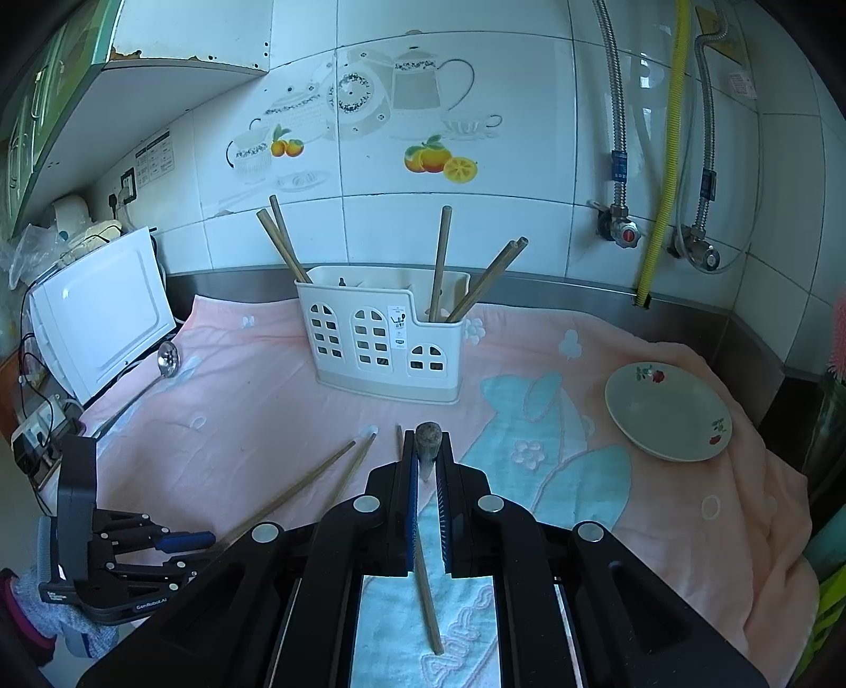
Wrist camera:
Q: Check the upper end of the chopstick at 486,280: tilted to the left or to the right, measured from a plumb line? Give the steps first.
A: Ends: upper 524,236; lower 449,324
Axis, lower to upper (right, down, forward): (0.38, -0.47, -0.80)
Up: (-0.02, -0.85, -0.52)
Result: Right.
